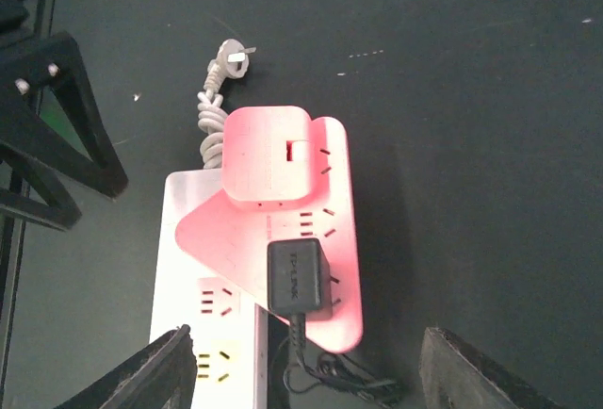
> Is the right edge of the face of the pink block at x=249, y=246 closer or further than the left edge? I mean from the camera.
closer
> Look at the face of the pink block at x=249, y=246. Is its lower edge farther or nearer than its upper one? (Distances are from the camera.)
nearer
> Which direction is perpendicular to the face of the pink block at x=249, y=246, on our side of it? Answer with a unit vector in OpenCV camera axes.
x=-0.15, y=-0.35, z=-0.92
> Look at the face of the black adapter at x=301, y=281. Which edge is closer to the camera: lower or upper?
the lower edge
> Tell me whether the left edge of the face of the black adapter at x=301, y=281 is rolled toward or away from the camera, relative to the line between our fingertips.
away from the camera
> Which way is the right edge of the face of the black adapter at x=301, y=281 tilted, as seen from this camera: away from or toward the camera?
toward the camera
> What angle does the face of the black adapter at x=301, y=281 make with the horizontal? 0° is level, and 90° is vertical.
2°
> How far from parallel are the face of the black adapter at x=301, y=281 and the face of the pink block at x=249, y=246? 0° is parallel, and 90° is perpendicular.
2°
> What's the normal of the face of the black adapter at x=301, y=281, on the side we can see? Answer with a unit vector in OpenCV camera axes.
x=-0.17, y=-0.37, z=-0.91
